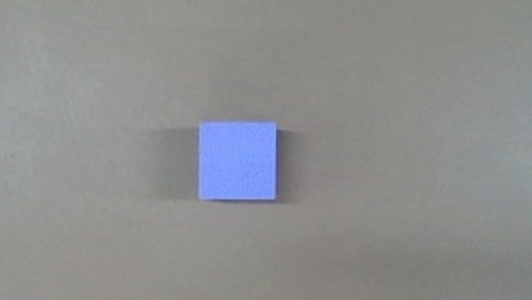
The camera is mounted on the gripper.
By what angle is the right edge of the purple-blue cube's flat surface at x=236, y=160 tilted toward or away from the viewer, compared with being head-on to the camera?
5° away from the viewer
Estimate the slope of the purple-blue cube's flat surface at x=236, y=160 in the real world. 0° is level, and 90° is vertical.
3°
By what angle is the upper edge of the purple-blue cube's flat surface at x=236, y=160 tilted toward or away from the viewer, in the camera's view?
0°
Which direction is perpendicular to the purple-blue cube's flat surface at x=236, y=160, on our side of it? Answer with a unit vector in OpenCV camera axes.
x=0.12, y=-0.01, z=-0.99
